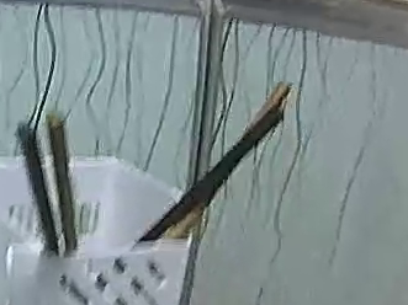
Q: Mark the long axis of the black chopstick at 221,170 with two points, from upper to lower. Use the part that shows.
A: 294,90 and 145,249
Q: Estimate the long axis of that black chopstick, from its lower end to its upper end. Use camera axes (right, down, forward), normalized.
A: [0.69, -0.72, -0.07]
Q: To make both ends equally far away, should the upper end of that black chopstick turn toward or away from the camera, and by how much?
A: Turn it away from the camera by 4 degrees
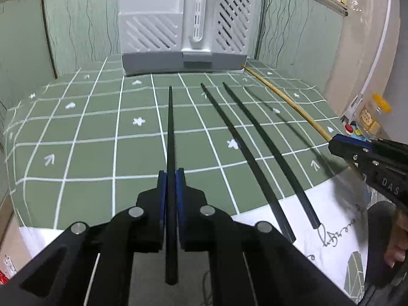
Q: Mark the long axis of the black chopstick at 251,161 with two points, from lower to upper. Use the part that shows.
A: 292,243 and 200,83
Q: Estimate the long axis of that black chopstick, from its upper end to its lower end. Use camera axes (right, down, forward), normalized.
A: [0.32, 0.74, -0.59]
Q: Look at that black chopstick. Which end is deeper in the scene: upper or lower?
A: The upper end
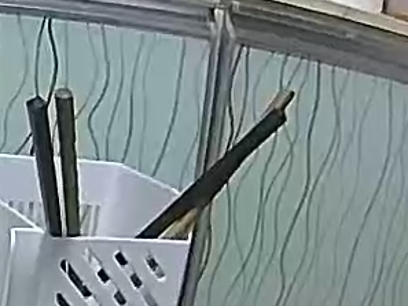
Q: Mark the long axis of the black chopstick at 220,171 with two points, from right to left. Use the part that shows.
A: 298,96 and 141,245
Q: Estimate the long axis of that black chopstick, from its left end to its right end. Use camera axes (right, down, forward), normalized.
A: [0.71, -0.68, -0.20]
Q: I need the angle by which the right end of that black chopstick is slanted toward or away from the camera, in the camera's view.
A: Toward the camera by 11 degrees
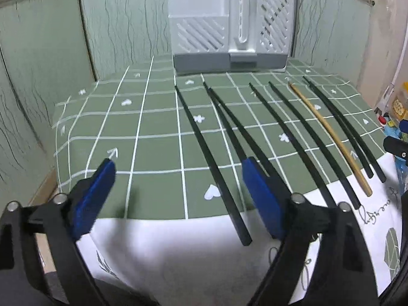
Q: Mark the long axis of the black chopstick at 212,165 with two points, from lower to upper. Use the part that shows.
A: 248,245 and 175,85
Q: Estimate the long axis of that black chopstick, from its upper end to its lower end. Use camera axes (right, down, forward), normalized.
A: [0.32, 0.72, -0.61]
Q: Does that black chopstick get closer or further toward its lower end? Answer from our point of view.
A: Closer
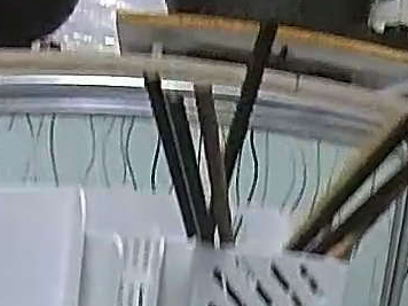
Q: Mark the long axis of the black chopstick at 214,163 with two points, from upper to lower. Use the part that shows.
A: 202,83 and 225,244
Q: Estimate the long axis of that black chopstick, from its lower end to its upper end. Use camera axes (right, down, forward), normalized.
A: [-0.12, -0.86, -0.50]
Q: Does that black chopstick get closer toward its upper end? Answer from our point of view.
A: Yep
